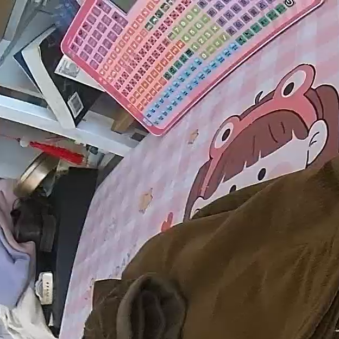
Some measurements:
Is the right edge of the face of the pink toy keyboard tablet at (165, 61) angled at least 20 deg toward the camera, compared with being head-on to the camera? yes
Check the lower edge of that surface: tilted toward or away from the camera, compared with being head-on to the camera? away
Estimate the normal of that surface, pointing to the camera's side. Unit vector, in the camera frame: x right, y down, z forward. [-0.52, 0.54, -0.66]
